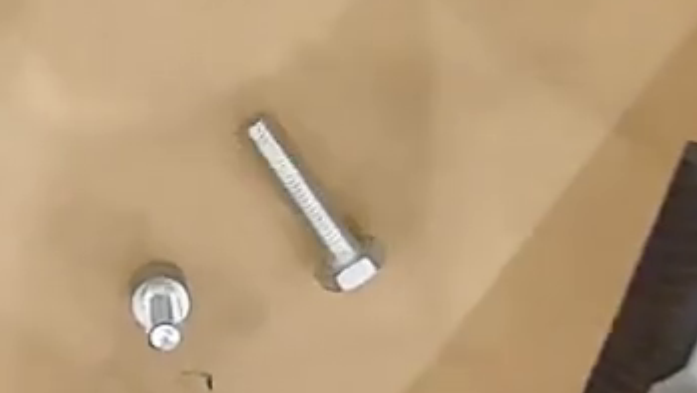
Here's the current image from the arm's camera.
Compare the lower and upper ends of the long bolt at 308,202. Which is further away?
The lower end
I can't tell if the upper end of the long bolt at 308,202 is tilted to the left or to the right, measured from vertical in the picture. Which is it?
To the left
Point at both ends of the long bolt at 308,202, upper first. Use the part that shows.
251,118 and 365,286
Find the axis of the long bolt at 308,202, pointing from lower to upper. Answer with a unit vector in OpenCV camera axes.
(-0.53, -0.80, -0.28)
